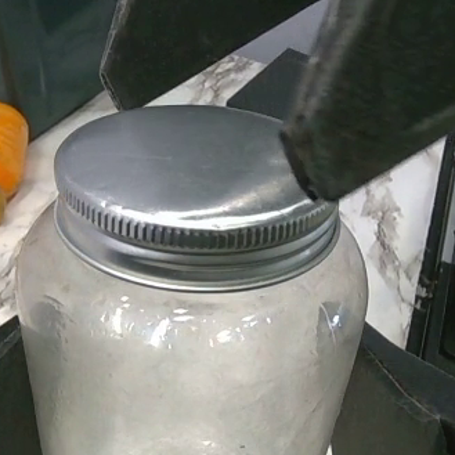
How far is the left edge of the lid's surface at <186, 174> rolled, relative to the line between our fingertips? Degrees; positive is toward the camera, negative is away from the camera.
3
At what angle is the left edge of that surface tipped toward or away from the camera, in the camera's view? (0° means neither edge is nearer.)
2 deg toward the camera
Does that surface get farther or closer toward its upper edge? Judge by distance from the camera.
farther
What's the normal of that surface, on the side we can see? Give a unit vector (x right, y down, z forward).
x=0.06, y=-0.81, z=-0.58
